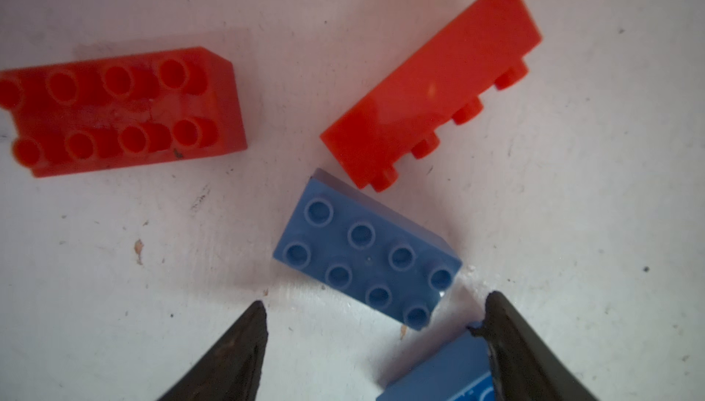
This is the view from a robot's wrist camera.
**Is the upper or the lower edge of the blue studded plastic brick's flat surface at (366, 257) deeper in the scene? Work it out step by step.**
Normal (right, down, forward): [0.03, 0.28, -0.96]
Result: the lower edge

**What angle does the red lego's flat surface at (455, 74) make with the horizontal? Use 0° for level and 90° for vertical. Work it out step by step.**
Normal (right, down, forward): [0.02, 0.27, -0.96]
Up: [0.02, 0.28, -0.96]
Result: 0°

